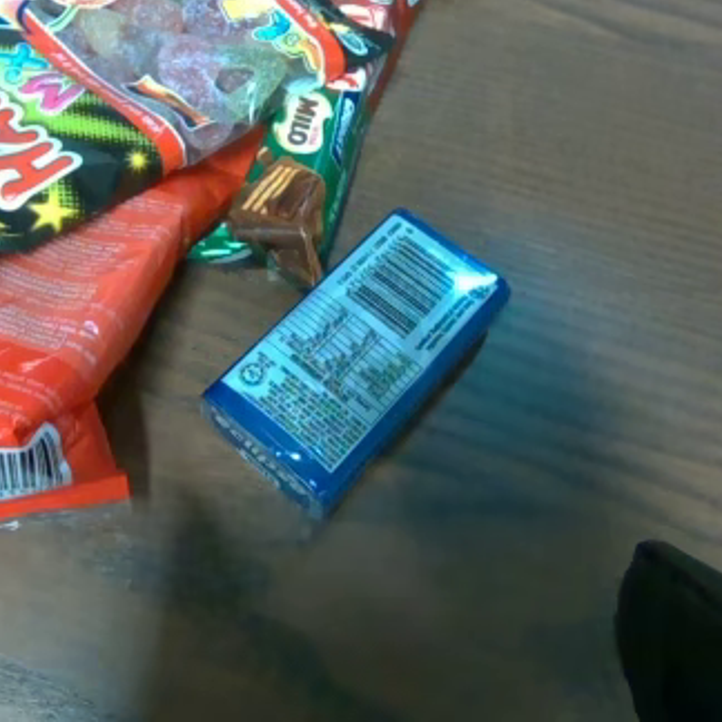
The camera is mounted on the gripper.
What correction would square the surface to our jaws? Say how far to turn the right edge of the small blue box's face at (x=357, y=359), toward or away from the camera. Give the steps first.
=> Normal (right, down, forward): [0.12, -0.42, -0.90]
Line between the fingertips: [0.99, 0.01, 0.11]
Result: Turn it toward the camera by 1°
